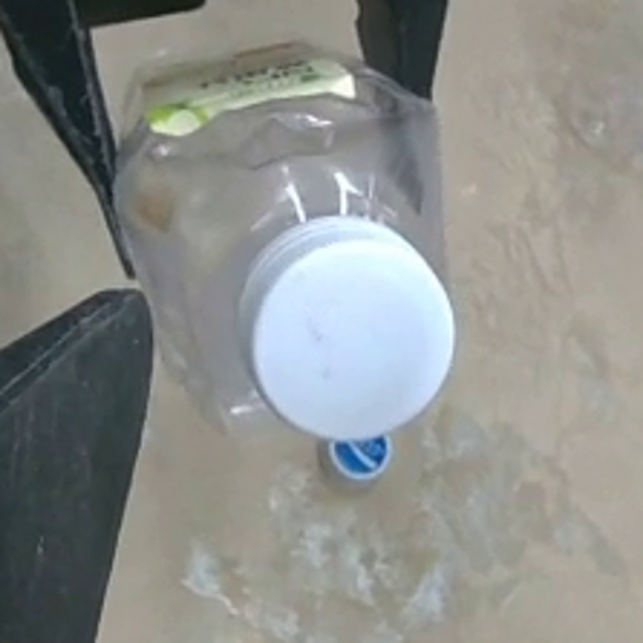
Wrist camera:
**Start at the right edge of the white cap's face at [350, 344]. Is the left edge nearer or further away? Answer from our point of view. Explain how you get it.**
Normal (right, down, forward): (0.17, 0.24, -0.96)
Result: Nearer.

